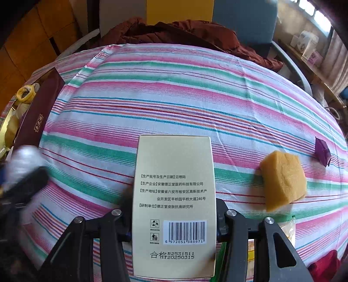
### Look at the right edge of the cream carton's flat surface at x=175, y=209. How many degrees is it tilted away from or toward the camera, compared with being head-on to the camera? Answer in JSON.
{"direction": "away", "degrees": 1}

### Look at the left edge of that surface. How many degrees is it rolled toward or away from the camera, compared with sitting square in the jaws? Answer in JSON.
{"direction": "none", "degrees": 0}

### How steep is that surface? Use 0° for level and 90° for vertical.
3°

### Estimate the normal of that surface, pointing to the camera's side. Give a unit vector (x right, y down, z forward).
[0.01, -0.50, -0.87]

